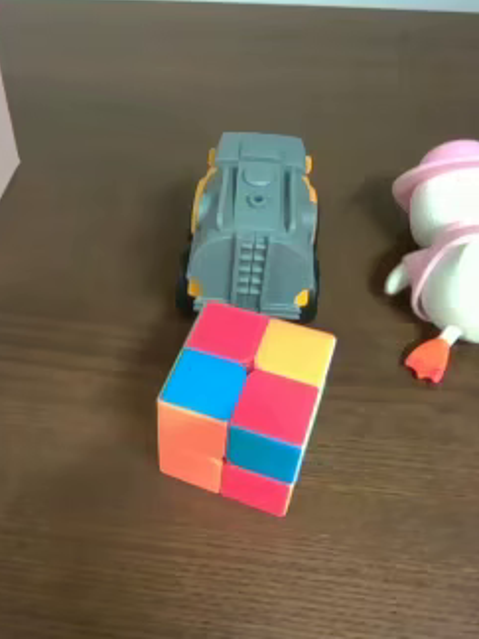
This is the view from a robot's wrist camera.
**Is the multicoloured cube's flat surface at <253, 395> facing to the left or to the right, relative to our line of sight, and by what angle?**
6° right

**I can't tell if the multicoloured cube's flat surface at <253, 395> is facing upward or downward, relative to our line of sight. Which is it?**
Up

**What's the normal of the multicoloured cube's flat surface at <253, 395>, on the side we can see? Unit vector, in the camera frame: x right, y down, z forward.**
(0.06, -0.64, -0.76)

